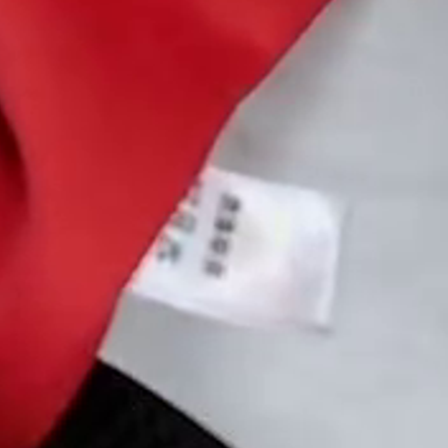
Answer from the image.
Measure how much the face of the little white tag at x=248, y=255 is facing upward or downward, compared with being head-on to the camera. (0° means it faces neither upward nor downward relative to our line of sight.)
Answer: 7 deg down
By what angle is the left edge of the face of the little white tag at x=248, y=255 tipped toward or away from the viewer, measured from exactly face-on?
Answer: 3 deg away
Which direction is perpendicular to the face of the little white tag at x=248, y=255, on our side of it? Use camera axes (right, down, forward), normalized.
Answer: [-0.08, 0.10, -0.99]
